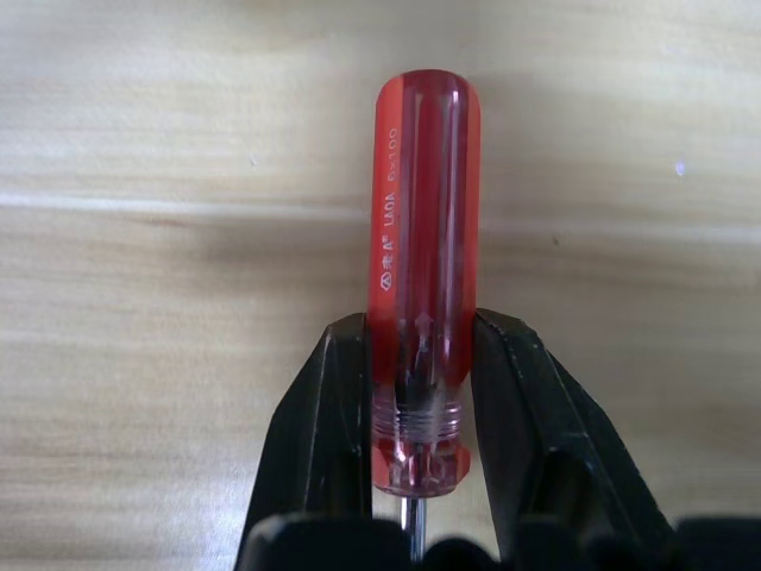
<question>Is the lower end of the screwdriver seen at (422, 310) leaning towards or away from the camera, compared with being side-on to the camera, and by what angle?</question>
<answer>Away by 4°.</answer>
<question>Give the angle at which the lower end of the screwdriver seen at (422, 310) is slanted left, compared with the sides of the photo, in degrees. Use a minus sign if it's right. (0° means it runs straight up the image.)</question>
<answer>2</answer>
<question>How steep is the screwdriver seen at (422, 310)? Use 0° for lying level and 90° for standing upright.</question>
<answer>4°.</answer>
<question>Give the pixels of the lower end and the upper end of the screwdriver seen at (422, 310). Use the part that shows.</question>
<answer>(413, 559) and (430, 70)</answer>
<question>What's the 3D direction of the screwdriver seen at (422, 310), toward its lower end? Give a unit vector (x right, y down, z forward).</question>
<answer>x=-0.03, y=1.00, z=0.00</answer>
